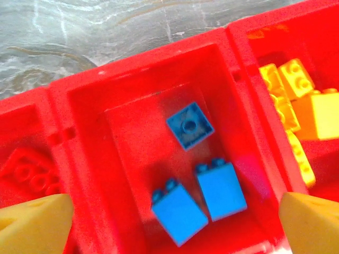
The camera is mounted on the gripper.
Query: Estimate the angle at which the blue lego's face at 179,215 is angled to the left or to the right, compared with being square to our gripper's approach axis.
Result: right by 4 degrees
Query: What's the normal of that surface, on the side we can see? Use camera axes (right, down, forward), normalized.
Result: (0.03, -0.08, -1.00)
